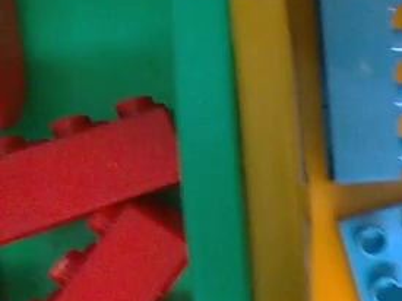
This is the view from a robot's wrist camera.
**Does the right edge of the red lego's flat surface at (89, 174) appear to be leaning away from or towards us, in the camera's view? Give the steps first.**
Normal (right, down, forward): [-0.16, -0.07, -0.99]
Result: Towards

